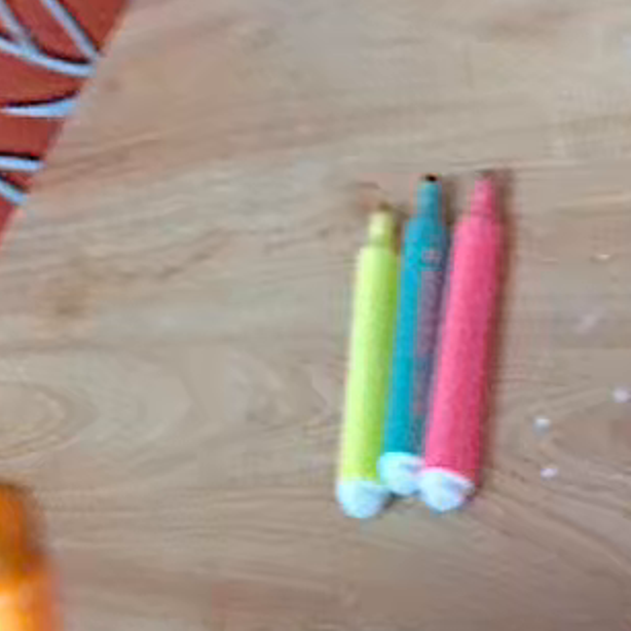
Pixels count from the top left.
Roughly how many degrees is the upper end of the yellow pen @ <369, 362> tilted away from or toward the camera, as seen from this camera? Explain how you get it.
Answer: Ends: upper <383, 204>; lower <354, 518>
Axis, lower to upper (right, down, forward): x=0.11, y=-0.74, z=0.66
Result: away by 41°
